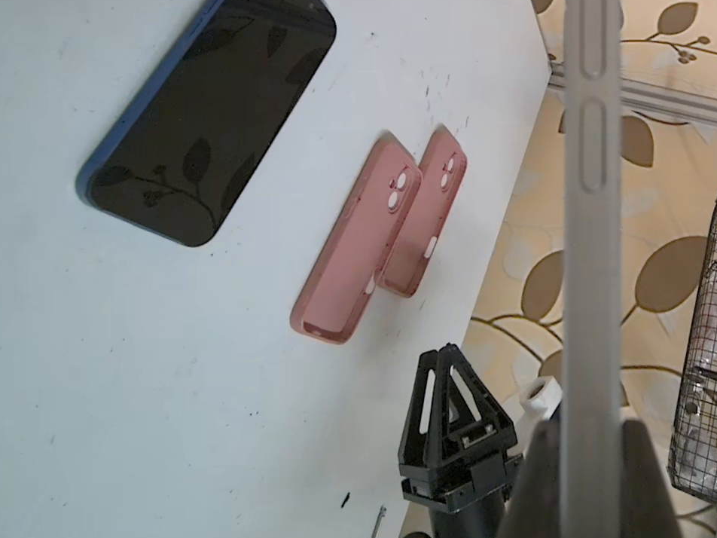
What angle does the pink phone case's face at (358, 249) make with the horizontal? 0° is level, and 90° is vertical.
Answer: 1 deg
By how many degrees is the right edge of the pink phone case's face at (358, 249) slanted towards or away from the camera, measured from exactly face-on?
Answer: Away from the camera by 58 deg
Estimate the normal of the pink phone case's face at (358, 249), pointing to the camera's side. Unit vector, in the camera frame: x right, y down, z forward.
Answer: [0.82, 0.29, -0.50]
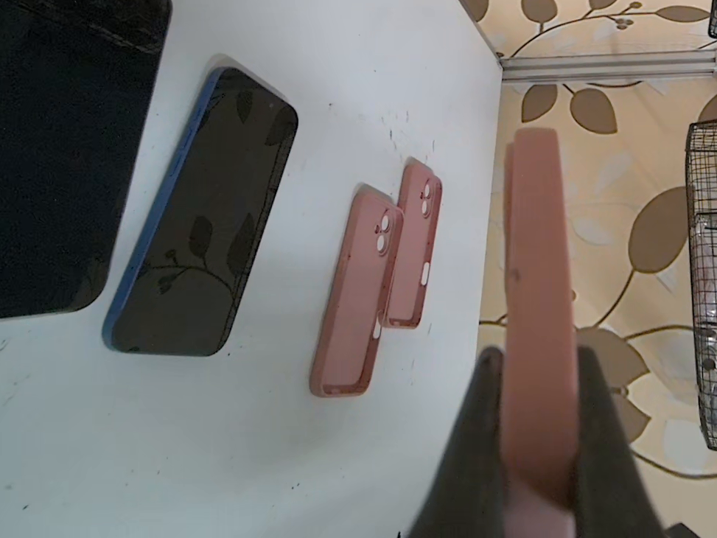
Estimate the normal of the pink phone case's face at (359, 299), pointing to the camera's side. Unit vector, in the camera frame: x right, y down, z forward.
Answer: [0.85, 0.11, -0.51]
